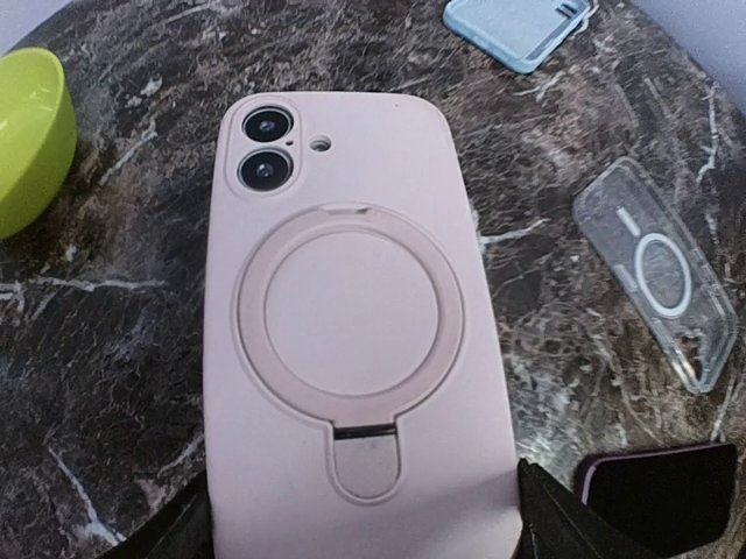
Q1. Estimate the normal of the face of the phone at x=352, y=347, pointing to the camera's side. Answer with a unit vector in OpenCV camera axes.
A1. (0.11, -0.35, -0.93)

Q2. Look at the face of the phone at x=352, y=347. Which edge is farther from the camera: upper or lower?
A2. upper

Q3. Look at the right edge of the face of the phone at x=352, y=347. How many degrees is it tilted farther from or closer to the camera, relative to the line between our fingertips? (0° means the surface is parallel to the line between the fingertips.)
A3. 6 degrees farther

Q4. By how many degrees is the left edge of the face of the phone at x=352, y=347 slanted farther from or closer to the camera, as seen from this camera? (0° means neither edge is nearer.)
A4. 4 degrees closer

